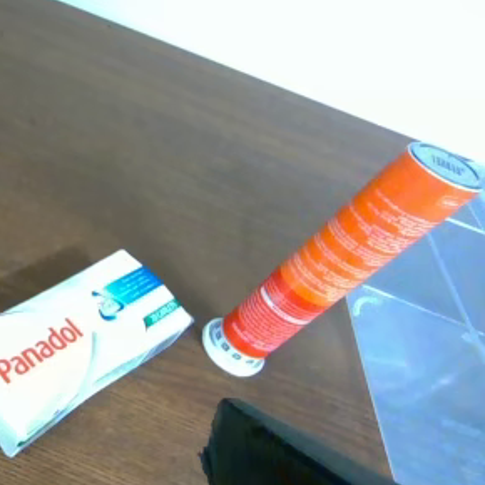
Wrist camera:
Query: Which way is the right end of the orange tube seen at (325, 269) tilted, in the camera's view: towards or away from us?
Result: Towards
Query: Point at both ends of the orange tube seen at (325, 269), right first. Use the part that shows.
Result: (456, 155) and (218, 364)
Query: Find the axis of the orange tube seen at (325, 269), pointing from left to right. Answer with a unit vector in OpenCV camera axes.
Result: x=0.52, y=-0.65, z=-0.55
